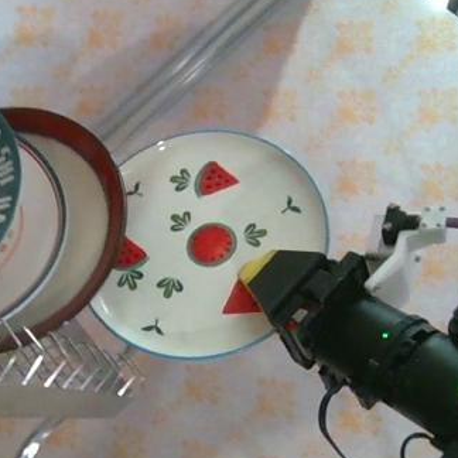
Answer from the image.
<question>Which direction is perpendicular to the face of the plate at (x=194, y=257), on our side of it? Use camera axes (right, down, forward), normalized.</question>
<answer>[-0.14, -0.50, -0.86]</answer>
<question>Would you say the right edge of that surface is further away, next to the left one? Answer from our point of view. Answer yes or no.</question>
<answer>No.</answer>
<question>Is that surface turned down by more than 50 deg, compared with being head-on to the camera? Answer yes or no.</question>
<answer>No.</answer>
